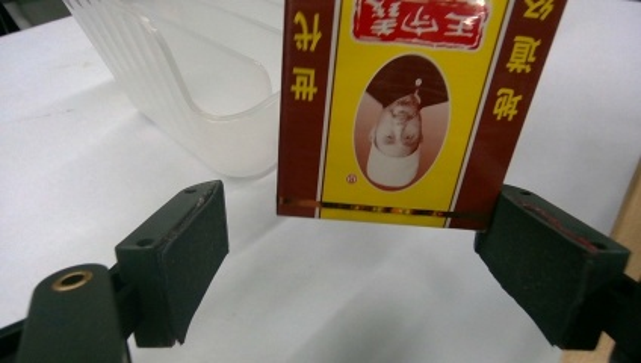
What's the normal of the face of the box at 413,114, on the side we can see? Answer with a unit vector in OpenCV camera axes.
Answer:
(0.00, 0.38, -0.92)
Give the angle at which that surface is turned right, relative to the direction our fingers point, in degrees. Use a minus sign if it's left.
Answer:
0
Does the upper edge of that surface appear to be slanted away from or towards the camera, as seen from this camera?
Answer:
towards the camera
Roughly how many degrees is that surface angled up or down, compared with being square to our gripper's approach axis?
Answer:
down by 5 deg
